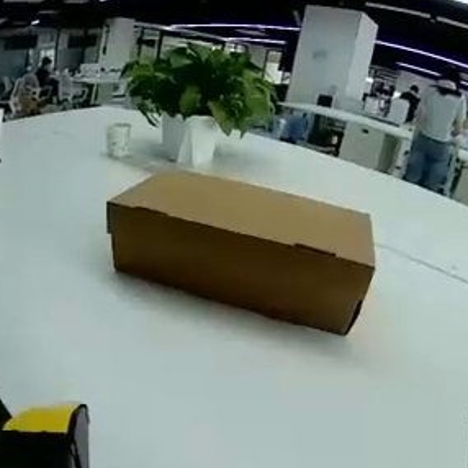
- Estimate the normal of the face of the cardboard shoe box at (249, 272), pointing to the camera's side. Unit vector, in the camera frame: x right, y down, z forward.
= x=-0.32, y=0.42, z=-0.85
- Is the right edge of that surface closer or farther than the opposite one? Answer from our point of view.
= Closer.
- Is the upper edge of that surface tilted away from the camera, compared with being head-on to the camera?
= Nope.
